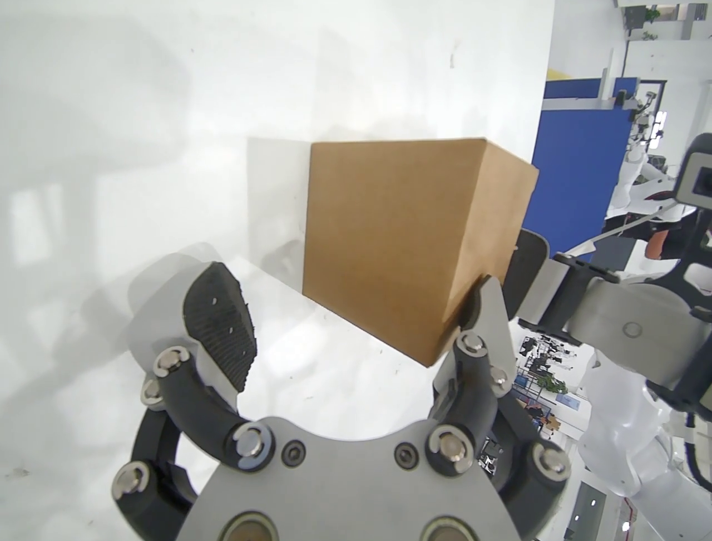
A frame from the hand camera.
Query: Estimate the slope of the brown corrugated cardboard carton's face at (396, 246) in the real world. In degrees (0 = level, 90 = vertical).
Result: 84°
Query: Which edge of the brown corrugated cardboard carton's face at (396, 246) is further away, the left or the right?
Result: left
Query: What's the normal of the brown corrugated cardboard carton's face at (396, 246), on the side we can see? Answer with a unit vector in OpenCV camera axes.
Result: x=-0.59, y=0.18, z=-0.79
